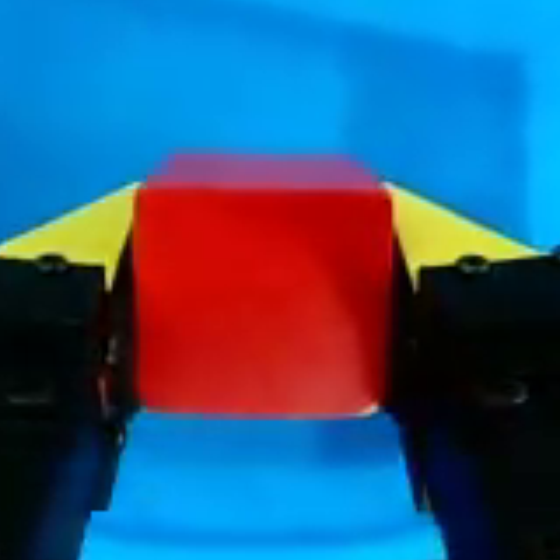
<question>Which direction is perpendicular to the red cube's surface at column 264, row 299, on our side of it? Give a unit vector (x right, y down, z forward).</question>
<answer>x=0.01, y=0.18, z=-0.98</answer>
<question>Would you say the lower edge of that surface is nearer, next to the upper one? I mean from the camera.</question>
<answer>no</answer>
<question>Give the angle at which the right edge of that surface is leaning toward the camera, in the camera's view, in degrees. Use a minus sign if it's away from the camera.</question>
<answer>1</answer>
